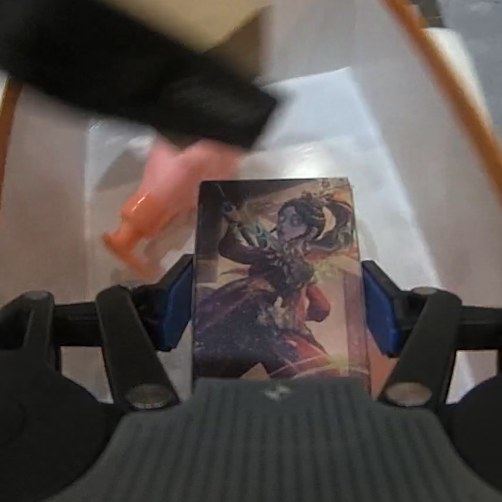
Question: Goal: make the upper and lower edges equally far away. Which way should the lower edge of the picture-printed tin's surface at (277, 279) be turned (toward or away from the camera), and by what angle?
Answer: Turn it away from the camera by 18 degrees

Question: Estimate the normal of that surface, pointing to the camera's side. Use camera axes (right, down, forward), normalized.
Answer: x=-0.04, y=-0.38, z=-0.93

